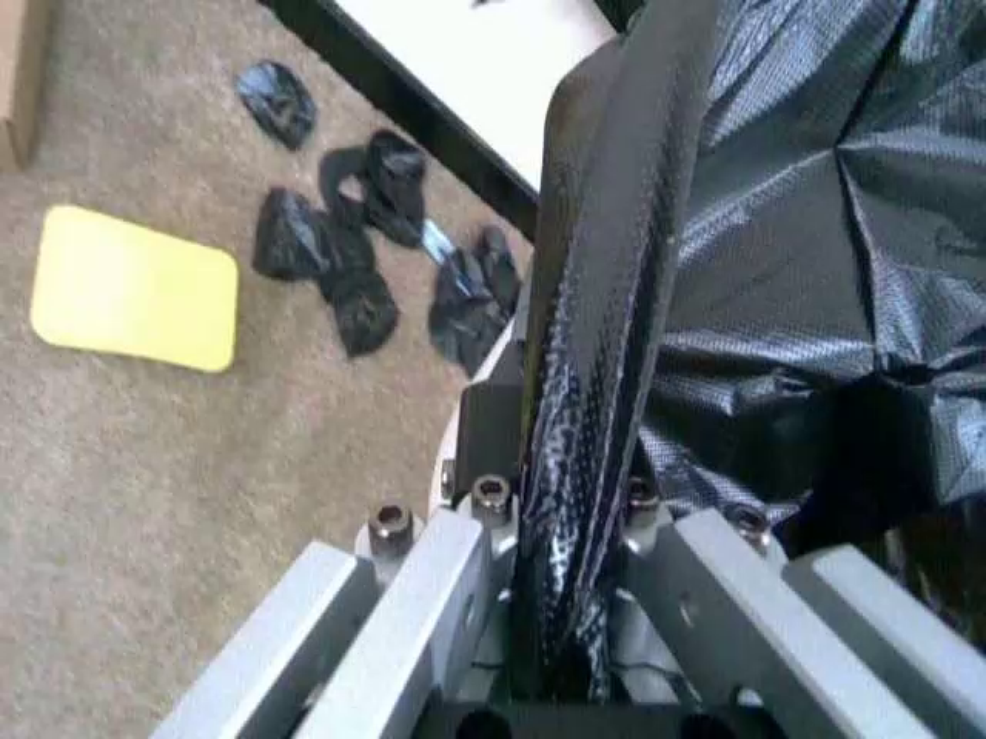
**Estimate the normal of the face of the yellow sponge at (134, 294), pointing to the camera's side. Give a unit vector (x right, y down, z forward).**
(0.59, -0.16, -0.79)

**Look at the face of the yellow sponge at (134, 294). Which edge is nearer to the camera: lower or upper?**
lower

